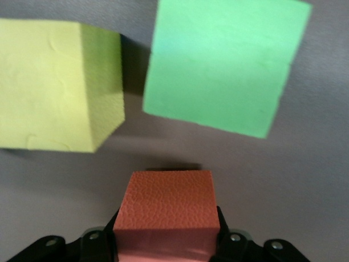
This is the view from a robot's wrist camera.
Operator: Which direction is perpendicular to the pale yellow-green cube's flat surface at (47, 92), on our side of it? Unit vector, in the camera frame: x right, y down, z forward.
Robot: x=-0.08, y=0.33, z=-0.94
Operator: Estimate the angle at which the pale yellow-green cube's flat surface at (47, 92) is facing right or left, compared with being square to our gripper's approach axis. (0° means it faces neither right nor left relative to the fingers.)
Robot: left by 2°
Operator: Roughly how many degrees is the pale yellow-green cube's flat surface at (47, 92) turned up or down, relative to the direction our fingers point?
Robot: down by 16°
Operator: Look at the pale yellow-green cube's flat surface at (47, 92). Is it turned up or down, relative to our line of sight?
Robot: down
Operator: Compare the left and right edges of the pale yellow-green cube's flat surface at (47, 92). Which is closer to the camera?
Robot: the right edge
